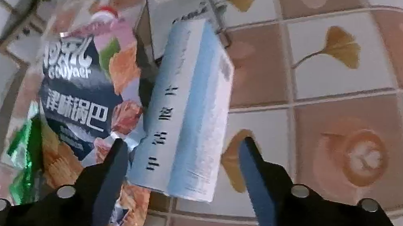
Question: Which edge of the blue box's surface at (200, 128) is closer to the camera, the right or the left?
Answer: Left

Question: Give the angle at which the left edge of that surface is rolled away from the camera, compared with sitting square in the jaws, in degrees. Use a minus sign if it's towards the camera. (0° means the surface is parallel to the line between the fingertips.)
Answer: -58

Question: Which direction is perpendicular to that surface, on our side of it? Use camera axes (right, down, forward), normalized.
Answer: [0.88, 0.00, -0.48]

